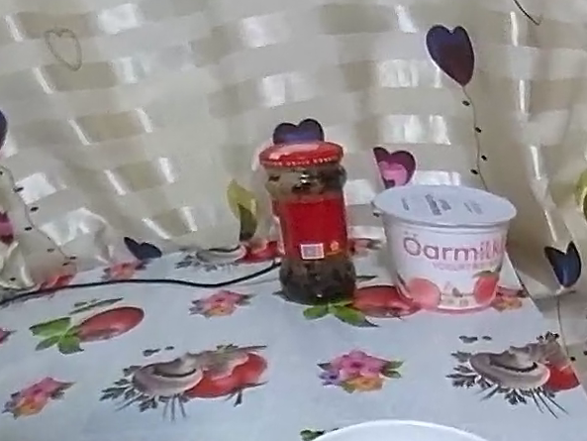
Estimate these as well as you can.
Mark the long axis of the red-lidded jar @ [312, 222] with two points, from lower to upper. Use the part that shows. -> [322, 302] and [301, 142]
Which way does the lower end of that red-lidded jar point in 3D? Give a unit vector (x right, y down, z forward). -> x=0.11, y=0.95, z=0.30
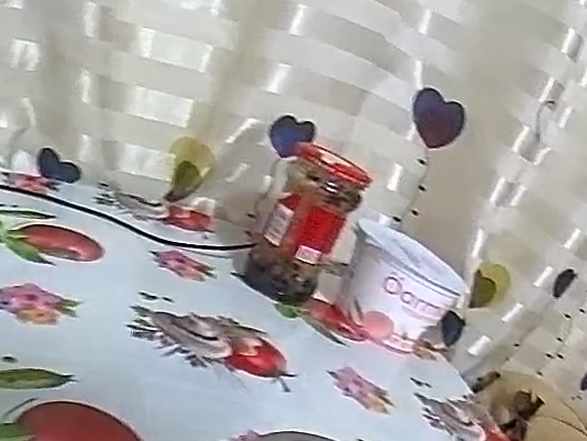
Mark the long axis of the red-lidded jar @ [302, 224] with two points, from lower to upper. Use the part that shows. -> [267, 296] and [336, 153]
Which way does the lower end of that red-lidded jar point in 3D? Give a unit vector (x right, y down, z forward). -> x=-0.43, y=0.87, z=0.25
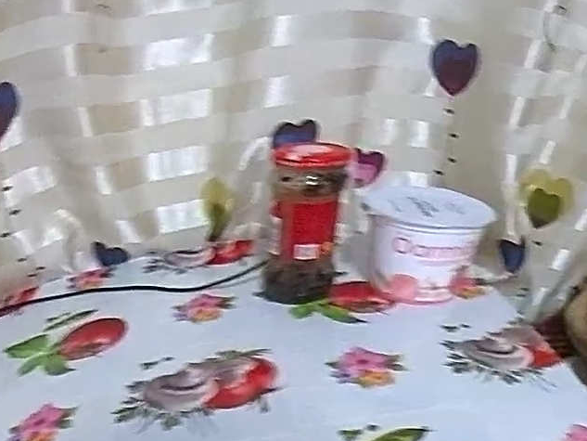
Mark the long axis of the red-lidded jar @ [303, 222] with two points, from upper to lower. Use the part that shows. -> [317, 142] and [293, 303]
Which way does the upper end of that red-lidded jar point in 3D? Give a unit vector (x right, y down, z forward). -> x=0.07, y=-0.93, z=-0.35
